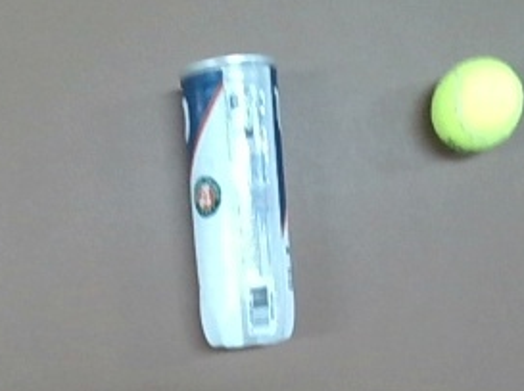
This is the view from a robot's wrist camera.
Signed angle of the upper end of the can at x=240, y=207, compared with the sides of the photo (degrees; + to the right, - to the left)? -5
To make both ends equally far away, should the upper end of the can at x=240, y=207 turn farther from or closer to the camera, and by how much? Turn it closer to the camera by 3 deg.
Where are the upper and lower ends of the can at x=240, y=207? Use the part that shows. x=228, y=55 and x=251, y=346
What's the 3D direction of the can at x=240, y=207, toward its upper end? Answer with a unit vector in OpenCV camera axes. [-0.09, -0.99, 0.07]
